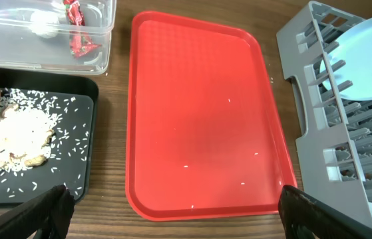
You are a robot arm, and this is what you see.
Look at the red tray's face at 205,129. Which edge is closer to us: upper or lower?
lower
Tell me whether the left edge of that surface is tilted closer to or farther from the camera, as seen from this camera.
closer
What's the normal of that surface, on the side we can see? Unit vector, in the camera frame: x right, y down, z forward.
[0.31, -0.40, -0.86]
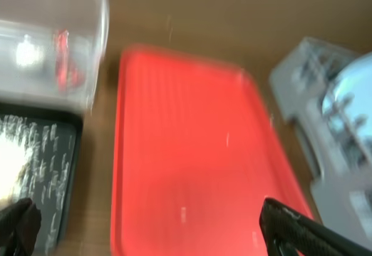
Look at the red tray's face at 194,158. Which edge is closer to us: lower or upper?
lower
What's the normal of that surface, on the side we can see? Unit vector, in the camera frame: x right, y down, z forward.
[0.38, -0.57, -0.73]
